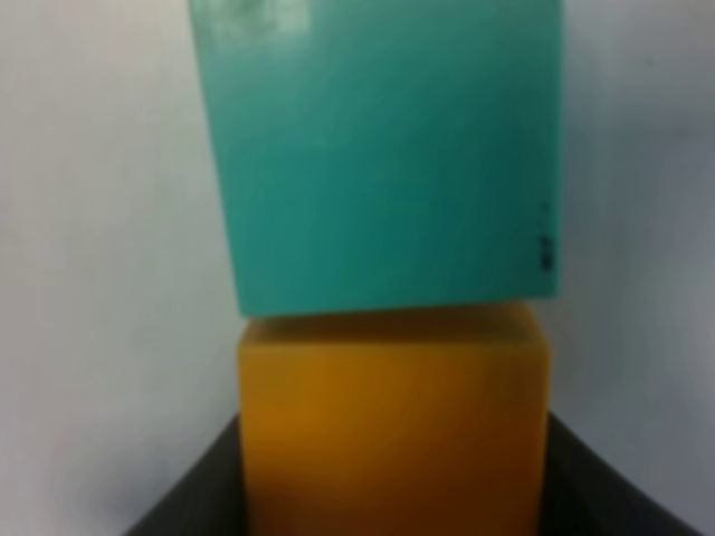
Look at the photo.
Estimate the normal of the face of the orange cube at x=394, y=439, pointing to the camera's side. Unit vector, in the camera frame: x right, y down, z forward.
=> x=-0.01, y=0.26, z=-0.97
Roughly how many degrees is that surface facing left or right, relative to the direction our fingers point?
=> Left by 2°
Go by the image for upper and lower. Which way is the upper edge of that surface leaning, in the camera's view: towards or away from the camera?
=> Towards
